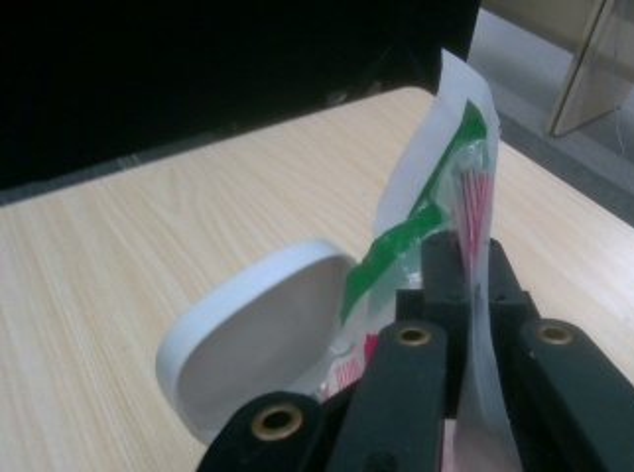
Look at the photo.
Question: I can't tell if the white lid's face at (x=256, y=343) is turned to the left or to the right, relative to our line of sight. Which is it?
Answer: right

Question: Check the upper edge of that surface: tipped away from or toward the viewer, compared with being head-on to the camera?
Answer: toward

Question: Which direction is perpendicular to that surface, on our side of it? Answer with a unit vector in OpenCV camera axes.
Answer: (0.66, 0.56, -0.51)

